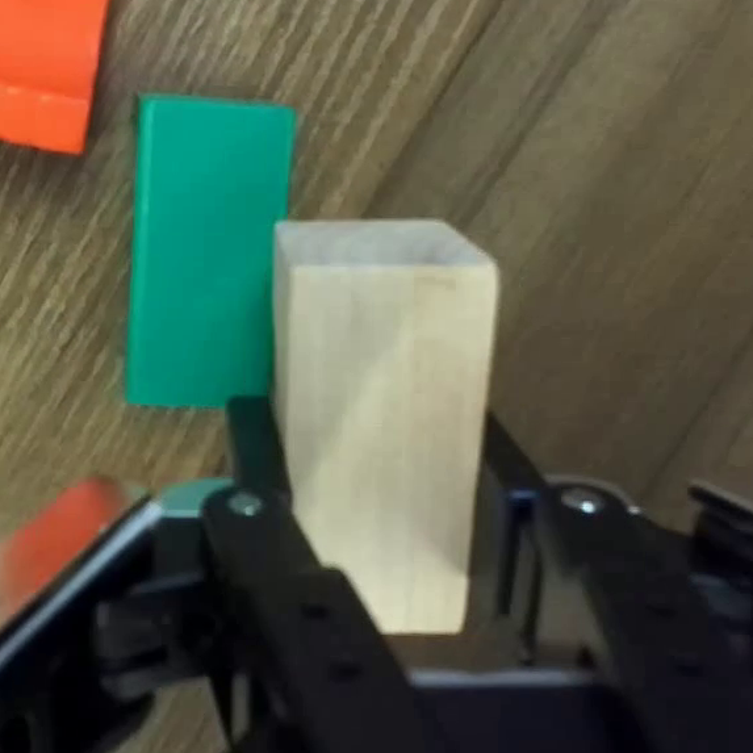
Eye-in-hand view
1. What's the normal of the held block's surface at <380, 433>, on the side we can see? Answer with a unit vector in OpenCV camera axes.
x=0.11, y=0.33, z=-0.94
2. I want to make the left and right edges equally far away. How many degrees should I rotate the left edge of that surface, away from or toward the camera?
Turn it 7 deg away from the camera.
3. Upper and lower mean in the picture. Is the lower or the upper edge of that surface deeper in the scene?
The lower edge.
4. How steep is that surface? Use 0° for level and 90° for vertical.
9 deg.
